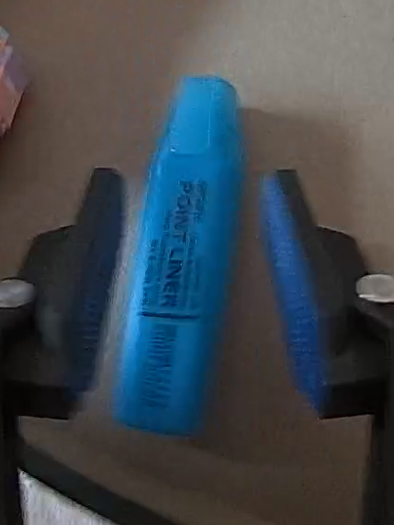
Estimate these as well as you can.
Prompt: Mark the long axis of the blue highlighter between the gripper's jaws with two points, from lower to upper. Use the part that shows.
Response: (152, 432) and (212, 76)

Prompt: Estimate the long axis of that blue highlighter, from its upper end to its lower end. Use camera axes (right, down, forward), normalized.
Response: (-0.15, 0.95, -0.27)

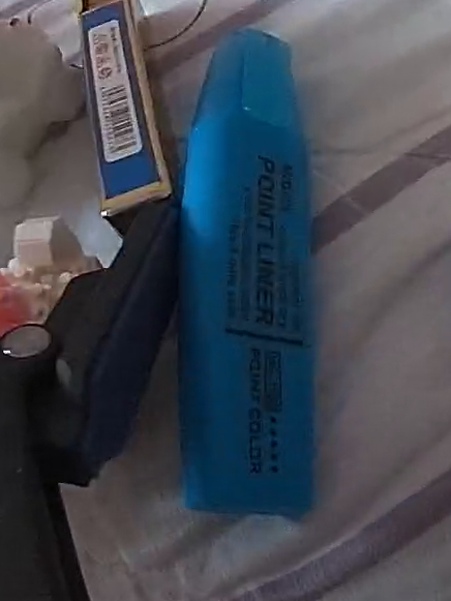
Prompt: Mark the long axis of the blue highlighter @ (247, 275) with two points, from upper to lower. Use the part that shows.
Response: (250, 29) and (253, 517)

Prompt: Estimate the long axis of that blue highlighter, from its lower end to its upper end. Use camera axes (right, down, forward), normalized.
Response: (0.02, -0.97, 0.26)

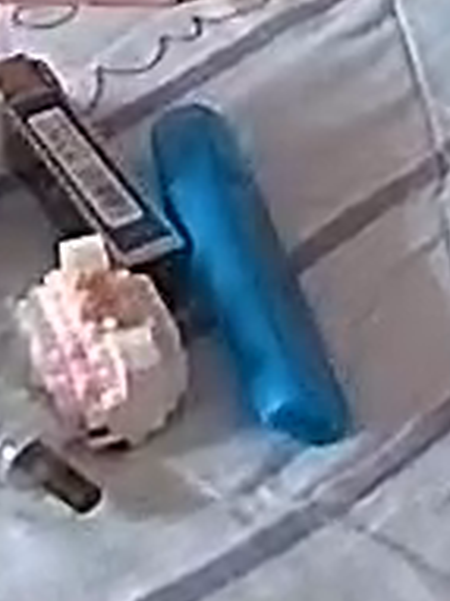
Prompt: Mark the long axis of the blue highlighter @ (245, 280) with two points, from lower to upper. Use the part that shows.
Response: (318, 449) and (172, 108)

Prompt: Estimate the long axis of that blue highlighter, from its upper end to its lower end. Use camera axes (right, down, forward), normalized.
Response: (0.28, 0.72, -0.64)

